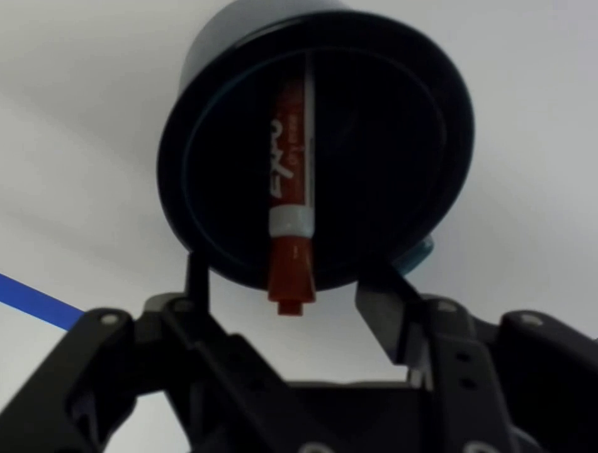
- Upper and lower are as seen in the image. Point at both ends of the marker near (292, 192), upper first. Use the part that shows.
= (294, 64) and (290, 315)
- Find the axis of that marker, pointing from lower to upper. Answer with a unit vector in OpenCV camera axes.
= [0.01, -0.98, 0.20]
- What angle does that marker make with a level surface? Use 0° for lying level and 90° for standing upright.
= 45 degrees.
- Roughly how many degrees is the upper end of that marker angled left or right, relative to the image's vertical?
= Right by 1 degree.
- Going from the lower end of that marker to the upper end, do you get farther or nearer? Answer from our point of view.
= Farther.
